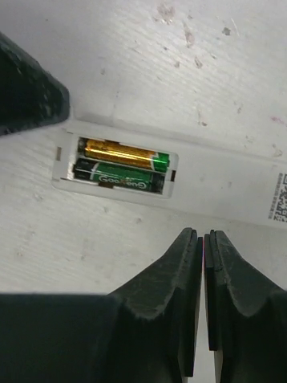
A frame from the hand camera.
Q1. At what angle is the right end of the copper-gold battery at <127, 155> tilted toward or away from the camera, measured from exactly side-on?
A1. 10 degrees toward.

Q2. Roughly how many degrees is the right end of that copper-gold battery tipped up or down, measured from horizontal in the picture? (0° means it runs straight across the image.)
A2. 12 degrees down.

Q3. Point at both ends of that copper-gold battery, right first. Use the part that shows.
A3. <168, 164> and <83, 146>

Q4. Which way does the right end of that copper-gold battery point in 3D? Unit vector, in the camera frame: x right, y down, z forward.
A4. x=0.97, y=0.21, z=-0.10

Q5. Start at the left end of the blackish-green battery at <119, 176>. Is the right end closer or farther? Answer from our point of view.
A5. Closer.

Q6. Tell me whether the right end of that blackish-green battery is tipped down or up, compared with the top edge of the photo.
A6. Down.

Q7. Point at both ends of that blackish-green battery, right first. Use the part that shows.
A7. <163, 184> and <73, 167>

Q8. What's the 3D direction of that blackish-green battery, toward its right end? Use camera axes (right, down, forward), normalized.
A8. x=0.97, y=0.19, z=-0.12

